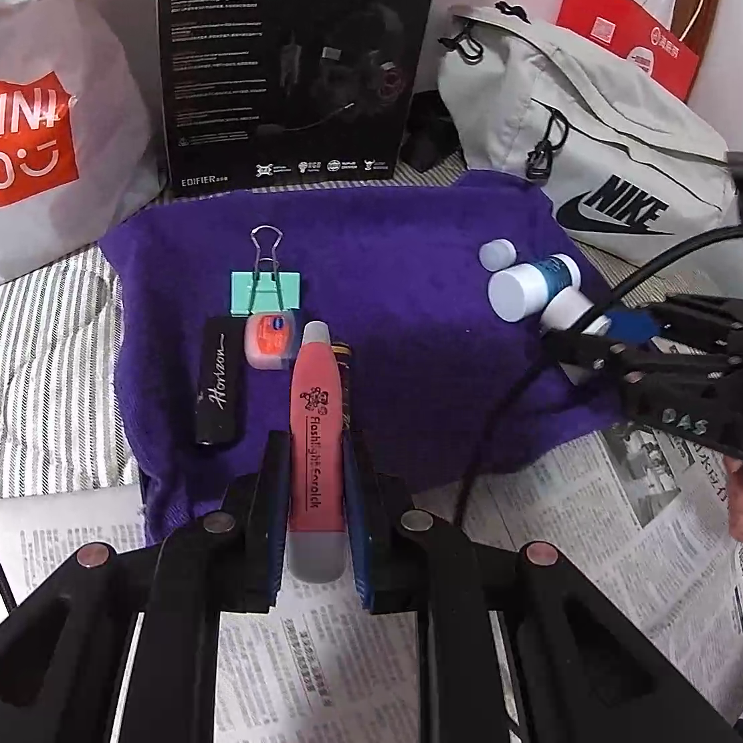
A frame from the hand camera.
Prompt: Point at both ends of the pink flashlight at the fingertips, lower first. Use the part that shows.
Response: (x=317, y=583) and (x=315, y=321)

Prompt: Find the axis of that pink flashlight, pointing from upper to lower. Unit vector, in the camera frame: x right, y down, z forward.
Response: (0.07, 0.90, -0.43)

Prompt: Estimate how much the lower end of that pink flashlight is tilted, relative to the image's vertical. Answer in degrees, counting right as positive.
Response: 0

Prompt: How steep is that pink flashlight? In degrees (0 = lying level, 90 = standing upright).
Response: 6 degrees

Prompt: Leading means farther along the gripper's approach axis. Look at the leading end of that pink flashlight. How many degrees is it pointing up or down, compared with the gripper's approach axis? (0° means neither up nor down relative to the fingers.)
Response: up by 44 degrees

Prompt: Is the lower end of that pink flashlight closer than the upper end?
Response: yes

